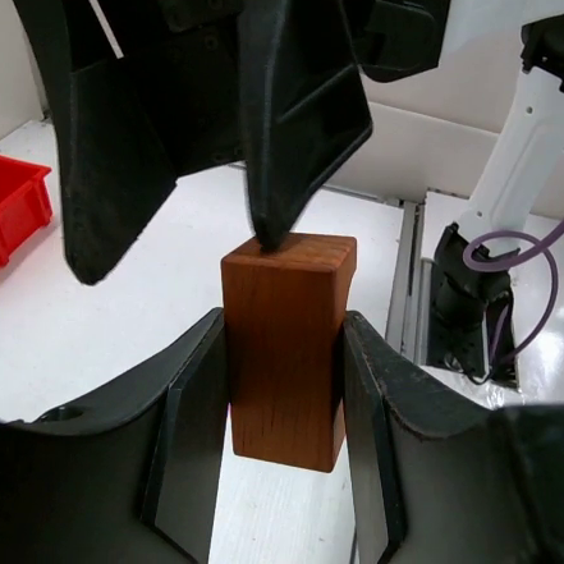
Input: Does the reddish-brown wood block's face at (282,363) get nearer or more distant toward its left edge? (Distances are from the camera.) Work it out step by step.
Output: Normal (right, down, forward): [-0.28, 0.30, -0.91]
Result: More distant.
